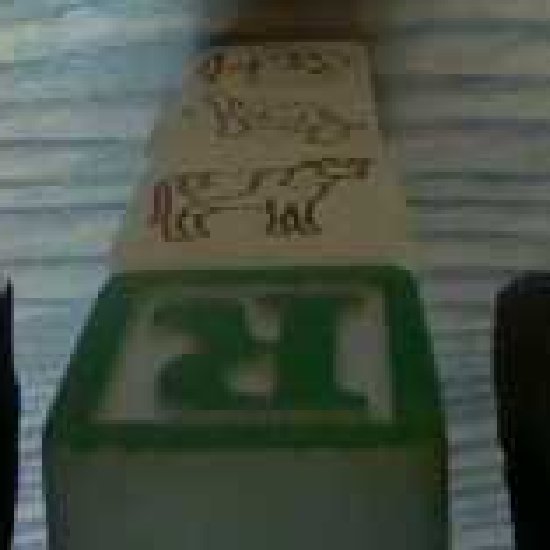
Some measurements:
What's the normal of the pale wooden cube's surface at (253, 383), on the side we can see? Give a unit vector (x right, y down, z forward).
x=-0.03, y=-0.90, z=-0.44
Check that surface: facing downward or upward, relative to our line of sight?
up
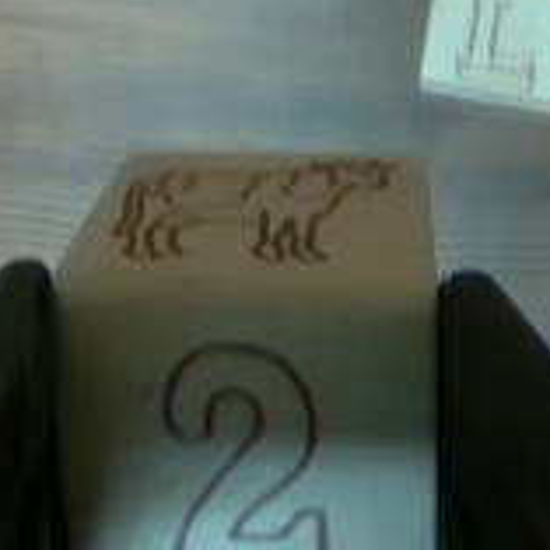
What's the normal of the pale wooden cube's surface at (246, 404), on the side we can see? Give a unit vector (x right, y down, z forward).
x=-0.04, y=0.21, z=-0.98
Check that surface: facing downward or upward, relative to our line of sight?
down
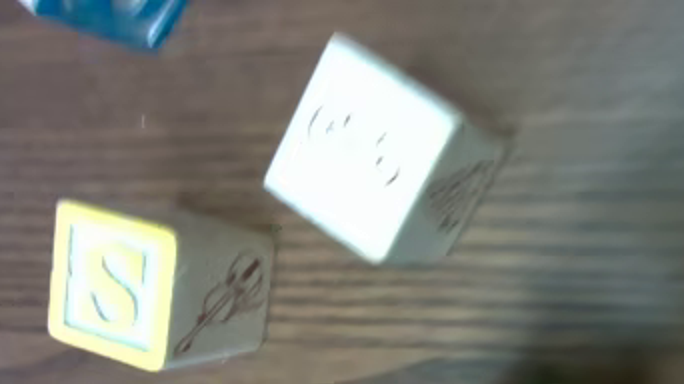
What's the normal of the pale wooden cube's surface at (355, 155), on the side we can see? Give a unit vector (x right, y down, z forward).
x=-0.52, y=-0.04, z=-0.86
